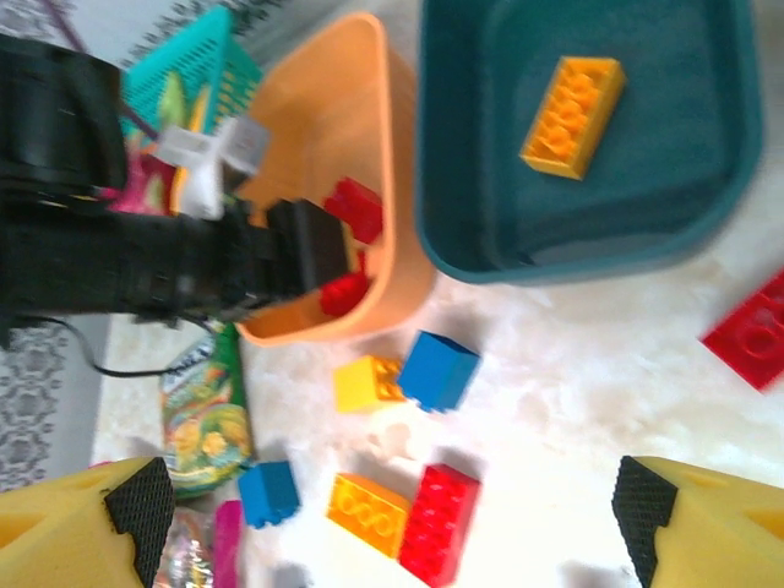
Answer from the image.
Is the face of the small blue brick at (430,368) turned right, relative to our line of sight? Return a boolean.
False
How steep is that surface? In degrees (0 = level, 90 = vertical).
1 degree
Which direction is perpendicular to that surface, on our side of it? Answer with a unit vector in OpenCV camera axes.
(-0.61, -0.20, -0.76)
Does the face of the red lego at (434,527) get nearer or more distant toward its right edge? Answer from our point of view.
Nearer
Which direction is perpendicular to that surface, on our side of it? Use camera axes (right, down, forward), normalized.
(-0.58, -0.22, -0.78)
